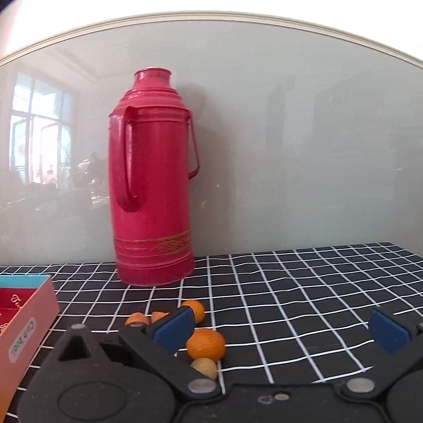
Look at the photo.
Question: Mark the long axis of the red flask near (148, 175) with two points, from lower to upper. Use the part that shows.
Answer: (156, 285) and (155, 67)

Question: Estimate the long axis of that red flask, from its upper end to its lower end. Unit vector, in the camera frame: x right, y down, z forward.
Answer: [0.00, 0.98, 0.20]

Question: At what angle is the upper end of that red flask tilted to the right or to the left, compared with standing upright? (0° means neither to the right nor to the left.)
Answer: Right by 2 degrees

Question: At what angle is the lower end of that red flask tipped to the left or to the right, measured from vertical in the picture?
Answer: 0 degrees

